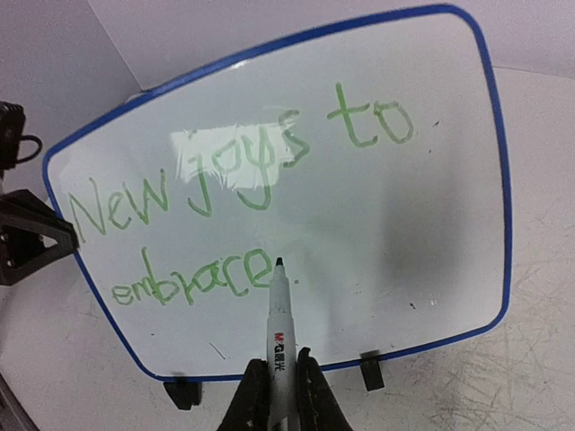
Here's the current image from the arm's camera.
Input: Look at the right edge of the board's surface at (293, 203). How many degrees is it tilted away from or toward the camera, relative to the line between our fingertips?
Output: 7° toward
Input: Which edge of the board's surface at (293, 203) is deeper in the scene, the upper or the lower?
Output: Lower
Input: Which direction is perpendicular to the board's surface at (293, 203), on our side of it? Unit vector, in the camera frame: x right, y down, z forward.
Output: [-0.09, 0.30, -0.95]
